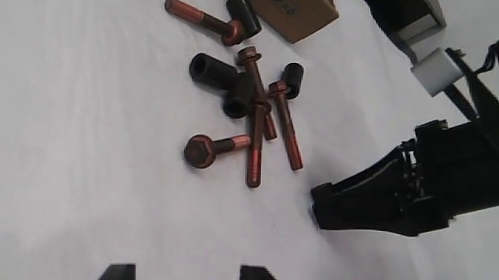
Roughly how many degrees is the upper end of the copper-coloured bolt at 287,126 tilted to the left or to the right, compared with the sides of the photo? 14° to the left
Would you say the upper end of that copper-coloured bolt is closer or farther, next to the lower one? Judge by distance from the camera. farther
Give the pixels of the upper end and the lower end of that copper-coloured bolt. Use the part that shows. 275,81 and 298,169
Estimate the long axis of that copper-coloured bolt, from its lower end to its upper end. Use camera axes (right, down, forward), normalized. [-0.23, -0.95, 0.20]
